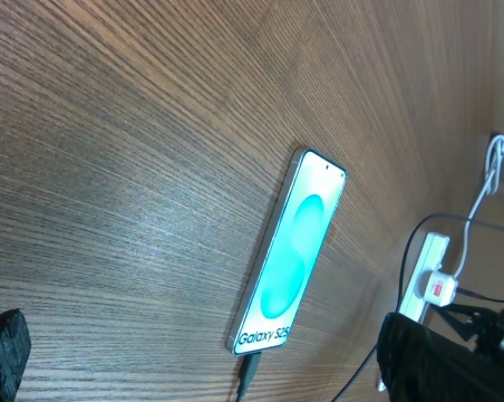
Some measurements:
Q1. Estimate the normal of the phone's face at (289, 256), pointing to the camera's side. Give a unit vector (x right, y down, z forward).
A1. x=0.73, y=0.27, z=-0.63

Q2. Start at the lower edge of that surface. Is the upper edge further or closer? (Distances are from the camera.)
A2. Closer

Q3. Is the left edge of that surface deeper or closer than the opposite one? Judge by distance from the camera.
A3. Closer

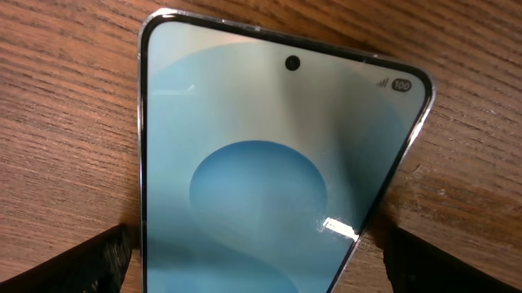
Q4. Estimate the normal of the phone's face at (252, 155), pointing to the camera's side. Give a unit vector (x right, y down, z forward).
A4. x=0.01, y=0.43, z=-0.90

